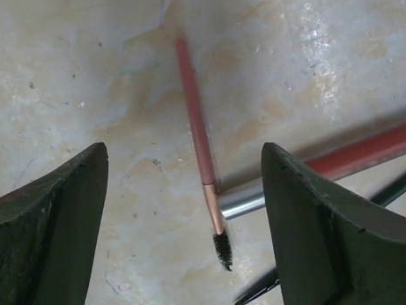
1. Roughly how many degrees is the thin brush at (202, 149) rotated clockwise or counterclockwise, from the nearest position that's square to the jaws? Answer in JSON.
{"direction": "counterclockwise", "degrees": 13}
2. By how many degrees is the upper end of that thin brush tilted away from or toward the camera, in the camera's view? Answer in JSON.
{"direction": "toward", "degrees": 31}
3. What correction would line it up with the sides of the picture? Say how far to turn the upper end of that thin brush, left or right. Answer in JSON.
{"turn": "right", "degrees": 12}
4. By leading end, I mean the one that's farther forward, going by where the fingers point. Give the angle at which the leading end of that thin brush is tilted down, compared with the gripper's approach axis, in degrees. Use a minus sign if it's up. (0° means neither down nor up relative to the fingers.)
-61
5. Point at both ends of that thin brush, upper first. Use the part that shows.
(179, 36) and (227, 270)
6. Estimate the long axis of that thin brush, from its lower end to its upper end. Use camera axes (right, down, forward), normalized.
(-0.18, -0.86, -0.48)
